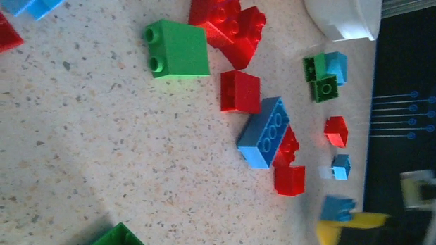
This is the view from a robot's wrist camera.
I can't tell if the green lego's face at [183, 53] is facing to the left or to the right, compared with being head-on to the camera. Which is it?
right

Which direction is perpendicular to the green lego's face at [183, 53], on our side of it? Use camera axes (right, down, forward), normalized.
[0.76, -0.06, -0.65]

